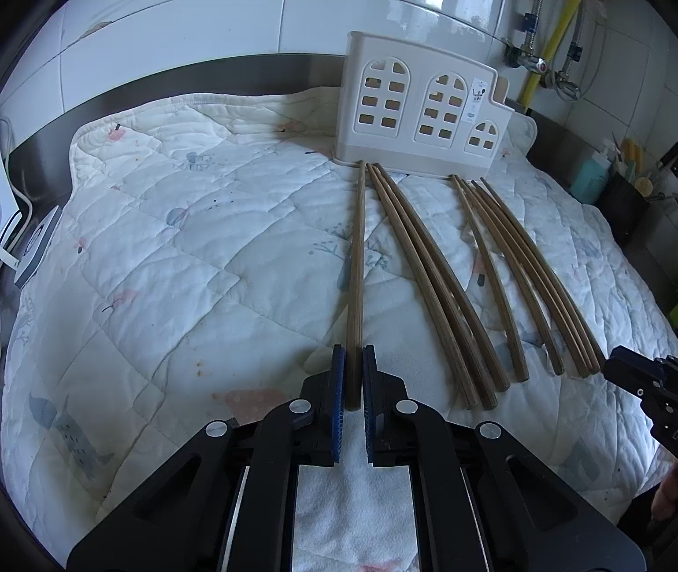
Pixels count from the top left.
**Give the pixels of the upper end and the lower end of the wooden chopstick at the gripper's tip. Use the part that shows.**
<362, 160> and <350, 409>

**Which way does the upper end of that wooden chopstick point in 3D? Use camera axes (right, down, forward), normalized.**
[0.08, -0.77, 0.64]

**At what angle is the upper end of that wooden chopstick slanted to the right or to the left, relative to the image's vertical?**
3 degrees right

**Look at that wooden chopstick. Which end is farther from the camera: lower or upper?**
upper

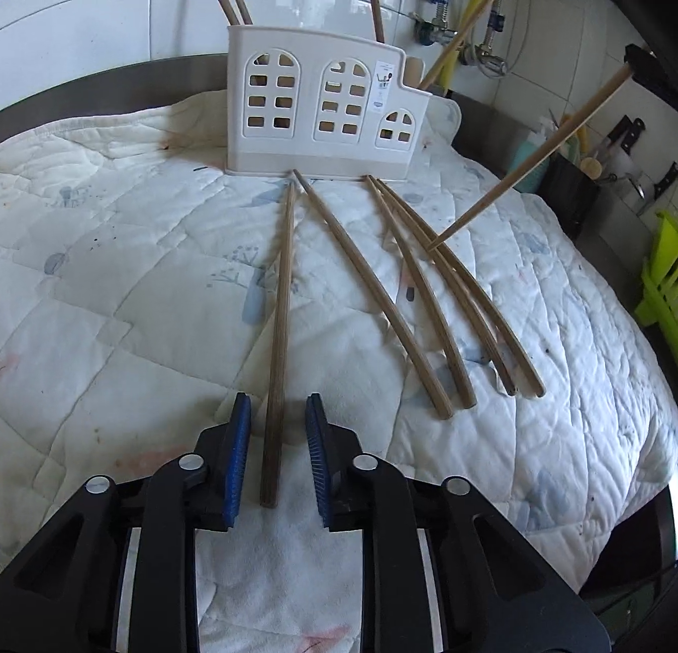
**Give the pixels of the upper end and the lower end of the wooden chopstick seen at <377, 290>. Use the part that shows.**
<293, 170> and <448, 419>

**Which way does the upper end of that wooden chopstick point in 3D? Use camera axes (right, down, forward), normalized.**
[-0.38, -0.78, 0.50]

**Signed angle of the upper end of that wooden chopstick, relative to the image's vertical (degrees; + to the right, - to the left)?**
-32

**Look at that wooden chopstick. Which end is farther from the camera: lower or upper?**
upper

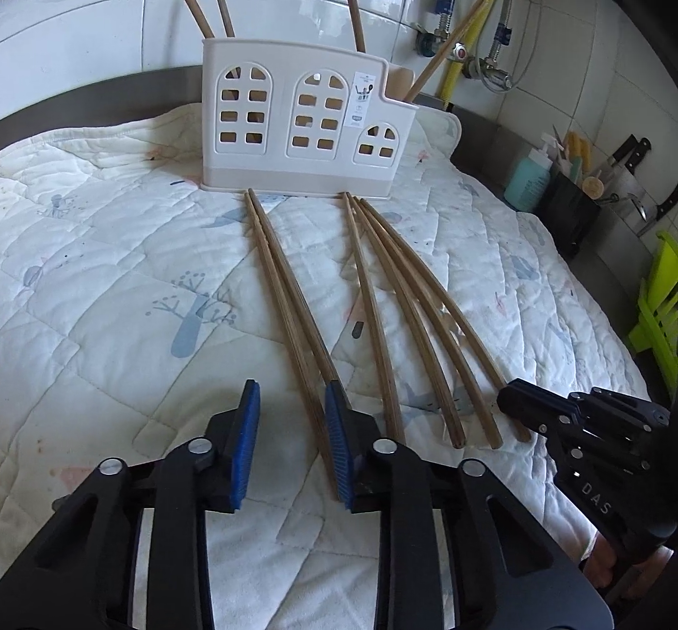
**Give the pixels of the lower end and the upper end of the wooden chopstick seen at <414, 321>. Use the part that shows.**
<461, 447> and <353, 200>

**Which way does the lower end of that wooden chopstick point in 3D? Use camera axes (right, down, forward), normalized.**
[0.22, 0.78, -0.59]

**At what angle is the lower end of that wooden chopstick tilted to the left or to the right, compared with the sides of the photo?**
24 degrees right

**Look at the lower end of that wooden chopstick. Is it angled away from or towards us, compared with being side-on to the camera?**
towards

